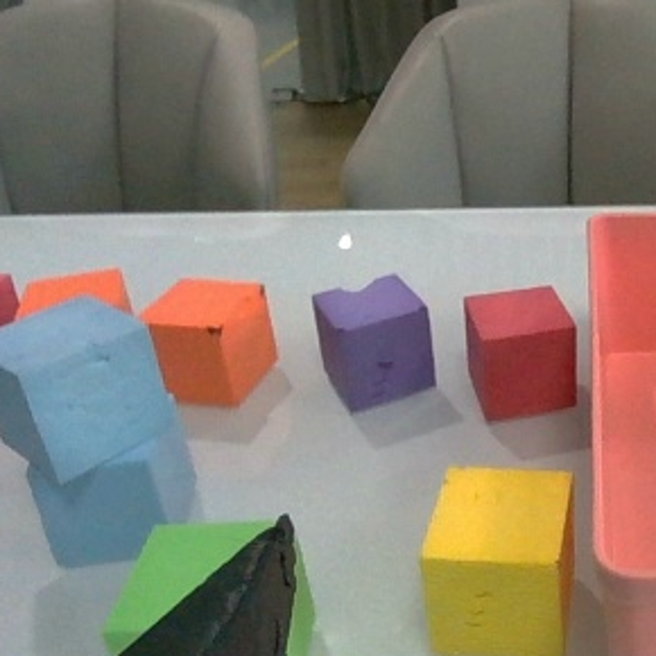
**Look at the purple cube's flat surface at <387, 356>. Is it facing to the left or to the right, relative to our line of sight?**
right

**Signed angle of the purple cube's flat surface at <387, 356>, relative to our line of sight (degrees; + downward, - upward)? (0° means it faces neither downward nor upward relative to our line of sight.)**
31

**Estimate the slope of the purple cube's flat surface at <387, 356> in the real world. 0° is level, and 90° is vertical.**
88 degrees

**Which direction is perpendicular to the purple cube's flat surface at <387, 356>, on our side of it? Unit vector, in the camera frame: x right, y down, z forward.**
(0.32, 0.45, -0.83)

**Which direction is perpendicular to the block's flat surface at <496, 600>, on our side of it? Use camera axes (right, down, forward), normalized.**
(-0.34, 0.49, -0.80)

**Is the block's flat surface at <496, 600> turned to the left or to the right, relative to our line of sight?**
left

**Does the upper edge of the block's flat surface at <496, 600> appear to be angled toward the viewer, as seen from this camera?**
yep

